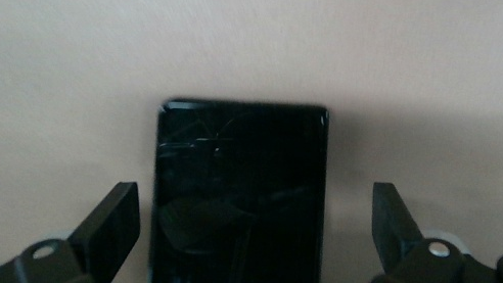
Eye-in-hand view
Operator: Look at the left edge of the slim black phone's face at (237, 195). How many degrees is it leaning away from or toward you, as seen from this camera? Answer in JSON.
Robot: {"direction": "away", "degrees": 5}
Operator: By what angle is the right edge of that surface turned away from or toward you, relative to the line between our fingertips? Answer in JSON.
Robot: {"direction": "away", "degrees": 1}
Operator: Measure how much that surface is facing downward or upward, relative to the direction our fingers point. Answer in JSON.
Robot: {"direction": "up", "degrees": 10}
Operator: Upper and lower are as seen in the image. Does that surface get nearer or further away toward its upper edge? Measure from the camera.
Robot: Nearer.
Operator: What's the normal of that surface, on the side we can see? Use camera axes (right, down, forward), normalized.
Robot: [-0.06, 0.16, -0.99]
